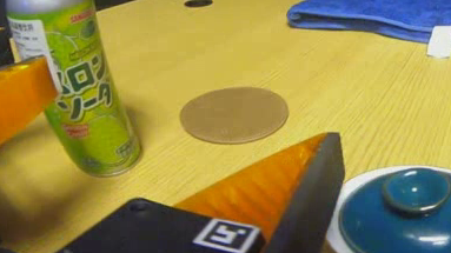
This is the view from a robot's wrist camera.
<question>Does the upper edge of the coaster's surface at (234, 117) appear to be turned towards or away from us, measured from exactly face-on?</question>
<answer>away</answer>
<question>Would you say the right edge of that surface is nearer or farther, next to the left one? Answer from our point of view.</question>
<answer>nearer</answer>
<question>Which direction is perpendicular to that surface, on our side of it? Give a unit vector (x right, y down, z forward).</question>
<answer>[-0.11, -0.83, -0.55]</answer>
